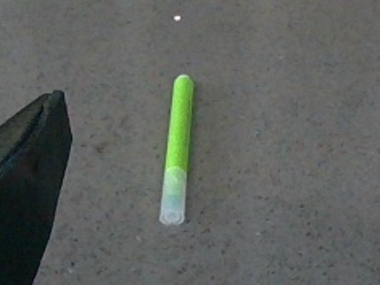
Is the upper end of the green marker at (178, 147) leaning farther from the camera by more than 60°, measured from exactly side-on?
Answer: no
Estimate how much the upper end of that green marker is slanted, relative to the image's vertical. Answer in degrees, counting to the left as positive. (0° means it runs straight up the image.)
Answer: -5
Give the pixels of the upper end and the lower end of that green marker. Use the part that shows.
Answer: (184, 74) and (170, 224)
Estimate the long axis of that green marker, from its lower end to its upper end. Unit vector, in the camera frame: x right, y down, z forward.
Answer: (0.05, -0.73, 0.68)
